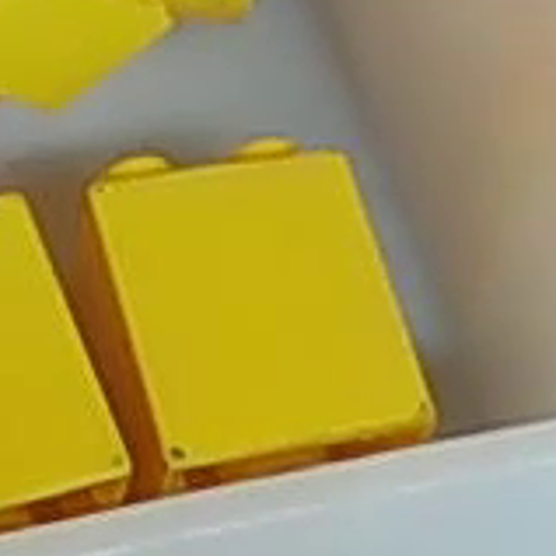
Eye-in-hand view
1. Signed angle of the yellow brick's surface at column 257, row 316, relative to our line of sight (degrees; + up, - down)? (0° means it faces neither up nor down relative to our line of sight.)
30
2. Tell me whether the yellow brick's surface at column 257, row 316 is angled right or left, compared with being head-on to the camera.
right
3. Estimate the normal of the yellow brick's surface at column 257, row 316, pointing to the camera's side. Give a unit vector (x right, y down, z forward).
[0.16, -0.51, -0.85]
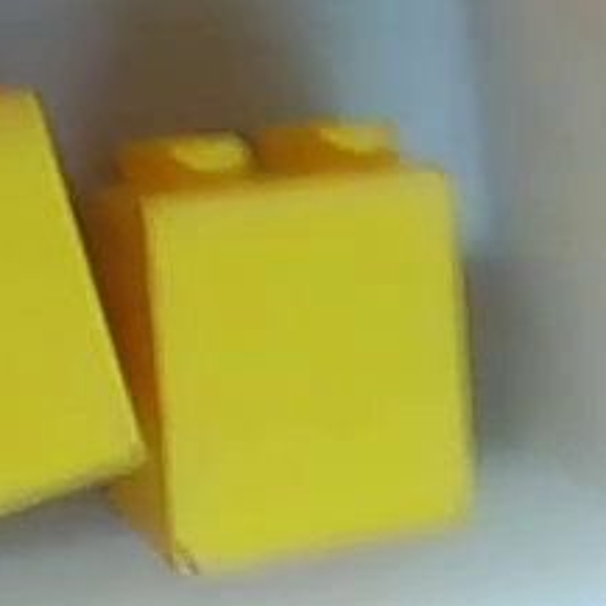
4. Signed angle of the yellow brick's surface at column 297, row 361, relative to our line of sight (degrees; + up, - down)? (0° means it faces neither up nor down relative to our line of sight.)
-9
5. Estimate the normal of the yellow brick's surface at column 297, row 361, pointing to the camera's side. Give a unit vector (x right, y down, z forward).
[0.31, 0.11, -0.95]
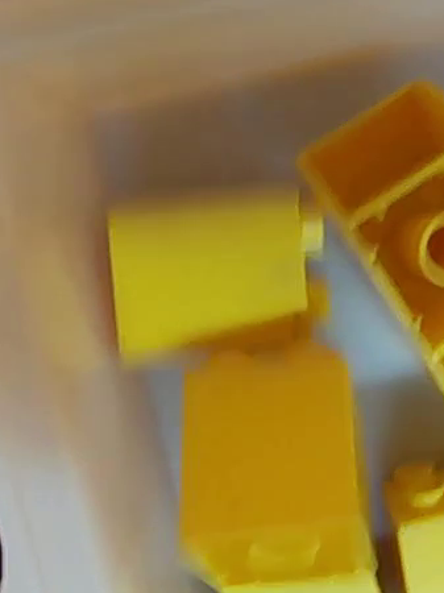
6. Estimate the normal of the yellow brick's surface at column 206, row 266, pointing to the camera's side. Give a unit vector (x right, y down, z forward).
[-0.03, 0.12, -0.99]
